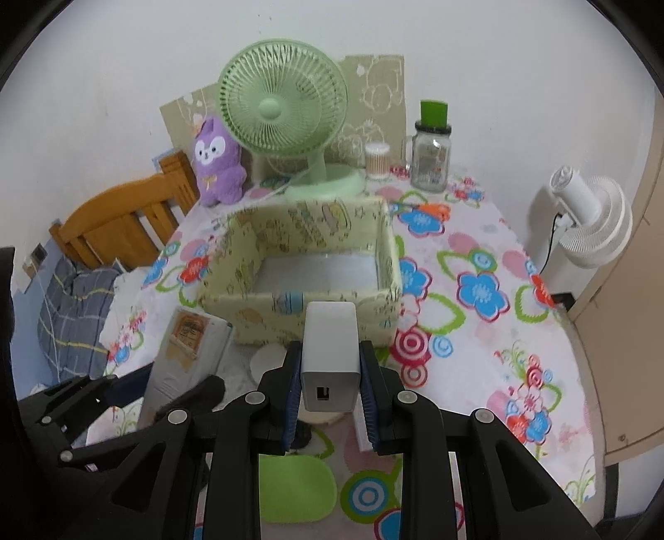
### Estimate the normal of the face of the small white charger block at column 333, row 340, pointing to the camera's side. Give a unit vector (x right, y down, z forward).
x=-0.03, y=-0.78, z=-0.62

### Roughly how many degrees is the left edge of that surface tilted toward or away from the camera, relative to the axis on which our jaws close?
away from the camera by 2 degrees

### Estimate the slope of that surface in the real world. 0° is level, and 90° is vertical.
10 degrees

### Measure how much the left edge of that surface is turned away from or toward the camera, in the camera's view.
away from the camera by 2 degrees

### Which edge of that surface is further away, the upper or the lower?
the upper edge

